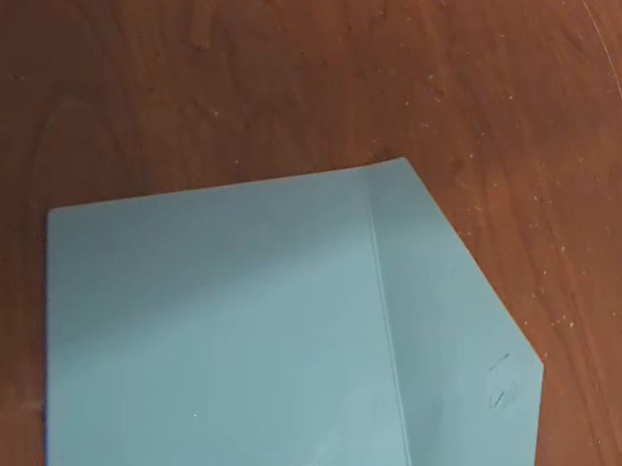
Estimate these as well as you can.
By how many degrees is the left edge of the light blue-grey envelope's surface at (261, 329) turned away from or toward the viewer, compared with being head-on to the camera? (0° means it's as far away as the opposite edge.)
31° toward
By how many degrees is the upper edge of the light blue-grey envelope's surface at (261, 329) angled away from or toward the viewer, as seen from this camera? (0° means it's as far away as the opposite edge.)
11° away
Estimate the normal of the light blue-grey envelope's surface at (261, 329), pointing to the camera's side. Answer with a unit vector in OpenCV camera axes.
(0.54, -0.23, -0.81)
